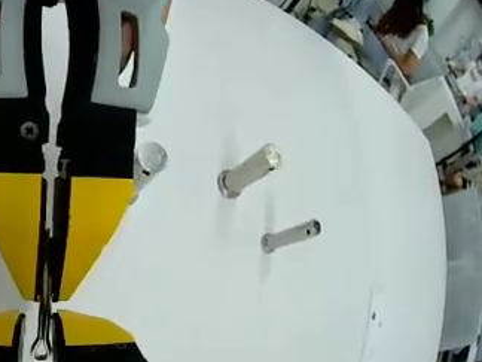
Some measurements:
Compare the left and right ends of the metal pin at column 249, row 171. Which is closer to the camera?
Right
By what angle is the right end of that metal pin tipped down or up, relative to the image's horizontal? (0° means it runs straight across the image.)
Up by 34 deg
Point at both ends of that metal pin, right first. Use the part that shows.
column 278, row 151 and column 219, row 190
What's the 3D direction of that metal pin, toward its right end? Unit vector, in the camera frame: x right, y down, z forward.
x=0.62, y=-0.35, z=-0.70
